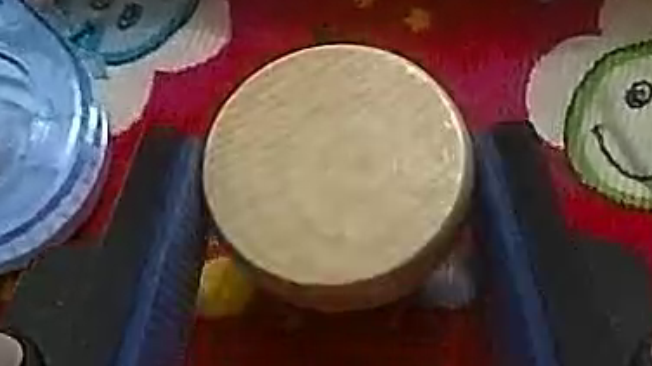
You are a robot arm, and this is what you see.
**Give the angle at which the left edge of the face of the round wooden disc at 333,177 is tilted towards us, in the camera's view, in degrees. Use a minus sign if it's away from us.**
-8

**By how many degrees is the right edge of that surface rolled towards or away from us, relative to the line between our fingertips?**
Towards by 7 degrees.

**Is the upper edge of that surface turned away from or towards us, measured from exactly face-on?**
Away.

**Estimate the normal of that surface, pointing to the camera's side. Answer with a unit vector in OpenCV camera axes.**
(-0.13, -0.37, -0.92)

